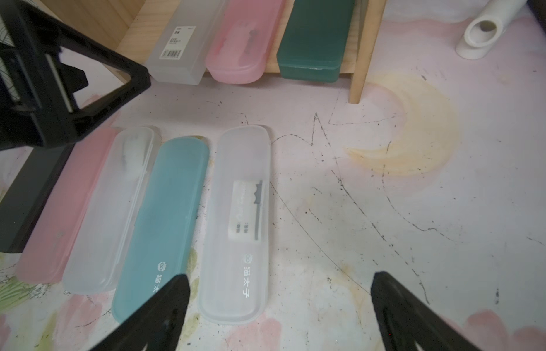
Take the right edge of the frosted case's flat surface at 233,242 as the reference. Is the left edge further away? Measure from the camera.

yes

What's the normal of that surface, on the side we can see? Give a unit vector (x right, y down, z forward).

x=-0.27, y=-0.39, z=-0.88

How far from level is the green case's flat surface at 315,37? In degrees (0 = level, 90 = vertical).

3°

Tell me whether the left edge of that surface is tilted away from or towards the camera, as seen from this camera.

away from the camera

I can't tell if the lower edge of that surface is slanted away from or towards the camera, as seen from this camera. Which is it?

towards the camera

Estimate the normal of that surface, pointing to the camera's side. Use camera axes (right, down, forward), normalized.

x=-0.25, y=-0.34, z=-0.91

